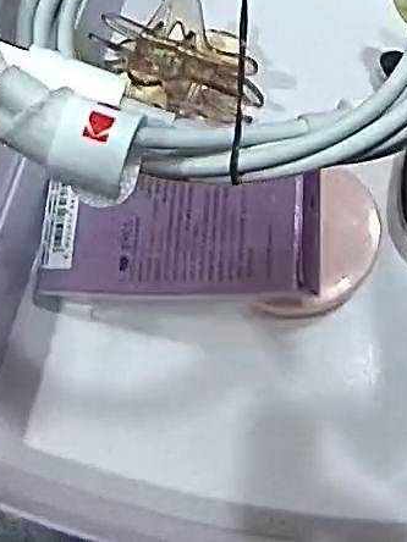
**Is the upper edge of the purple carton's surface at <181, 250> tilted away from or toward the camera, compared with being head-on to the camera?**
away

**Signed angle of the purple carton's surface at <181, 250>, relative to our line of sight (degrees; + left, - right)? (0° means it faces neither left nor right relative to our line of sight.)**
34

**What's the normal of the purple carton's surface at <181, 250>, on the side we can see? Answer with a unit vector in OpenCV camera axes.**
(-0.52, -0.14, -0.84)

